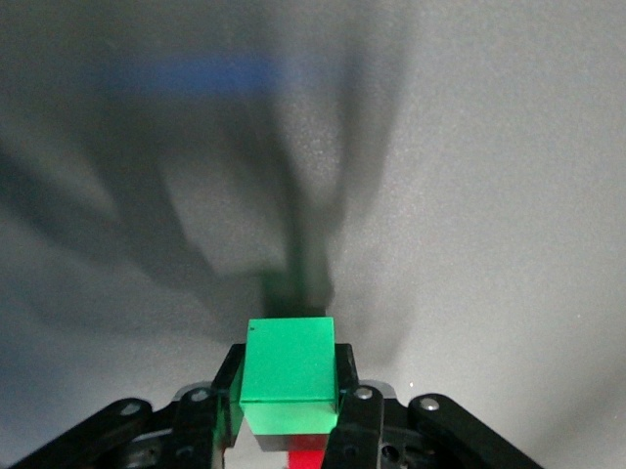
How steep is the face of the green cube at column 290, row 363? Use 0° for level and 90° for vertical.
87 degrees
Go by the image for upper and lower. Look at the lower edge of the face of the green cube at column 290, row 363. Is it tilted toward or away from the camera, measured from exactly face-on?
toward
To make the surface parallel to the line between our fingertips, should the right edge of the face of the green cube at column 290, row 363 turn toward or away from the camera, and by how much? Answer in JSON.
{"turn": "toward", "degrees": 1}
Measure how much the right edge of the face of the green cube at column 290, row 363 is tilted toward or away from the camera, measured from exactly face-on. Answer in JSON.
{"direction": "toward", "degrees": 3}
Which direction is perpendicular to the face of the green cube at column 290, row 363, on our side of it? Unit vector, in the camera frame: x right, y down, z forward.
(0.00, -0.72, -0.69)
